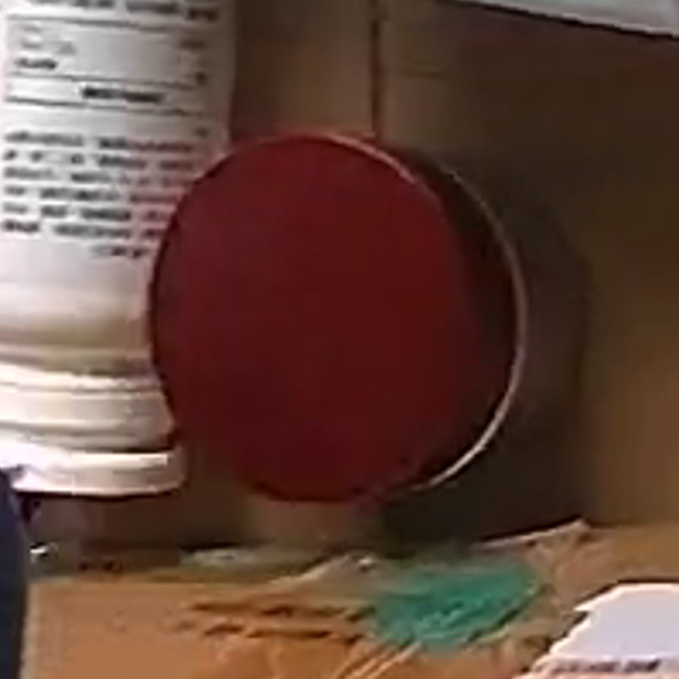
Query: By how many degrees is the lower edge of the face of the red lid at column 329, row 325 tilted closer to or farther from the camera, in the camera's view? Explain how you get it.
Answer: Normal (right, down, forward): [-0.45, 0.08, -0.89]
Result: farther by 5°
